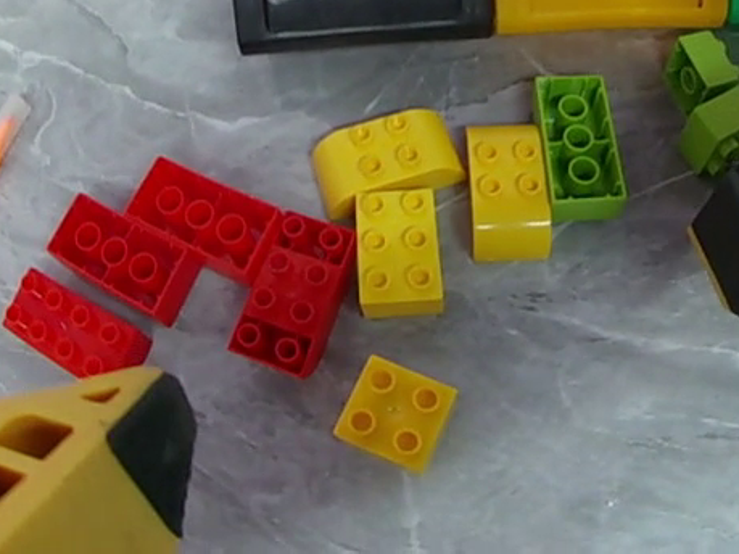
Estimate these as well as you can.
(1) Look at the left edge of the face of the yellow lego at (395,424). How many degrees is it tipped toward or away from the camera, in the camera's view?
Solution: away from the camera by 3 deg
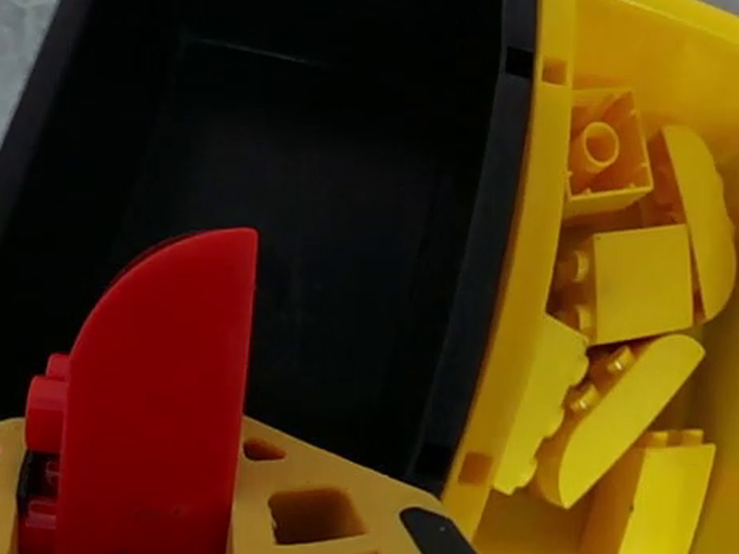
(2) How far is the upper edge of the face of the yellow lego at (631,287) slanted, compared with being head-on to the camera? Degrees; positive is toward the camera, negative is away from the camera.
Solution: -7
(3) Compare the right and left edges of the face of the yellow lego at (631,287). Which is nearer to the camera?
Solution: the left edge
